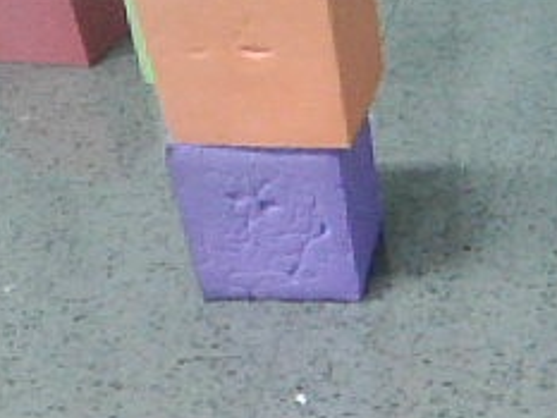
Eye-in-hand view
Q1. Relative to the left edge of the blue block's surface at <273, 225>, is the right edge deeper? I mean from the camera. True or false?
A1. false

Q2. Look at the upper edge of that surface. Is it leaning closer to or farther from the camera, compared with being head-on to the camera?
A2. closer to the camera

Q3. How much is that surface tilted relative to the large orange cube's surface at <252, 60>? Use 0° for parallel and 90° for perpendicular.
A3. 0 degrees

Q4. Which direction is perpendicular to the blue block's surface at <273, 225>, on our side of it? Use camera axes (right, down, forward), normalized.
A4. [-0.23, 0.52, -0.82]

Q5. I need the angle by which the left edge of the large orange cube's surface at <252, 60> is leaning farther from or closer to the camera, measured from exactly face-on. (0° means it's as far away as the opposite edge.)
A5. 16 degrees farther from the camera

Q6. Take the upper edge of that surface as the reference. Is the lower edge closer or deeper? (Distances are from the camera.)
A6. deeper

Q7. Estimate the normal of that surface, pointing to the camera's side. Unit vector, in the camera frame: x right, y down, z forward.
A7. [-0.23, 0.53, -0.82]

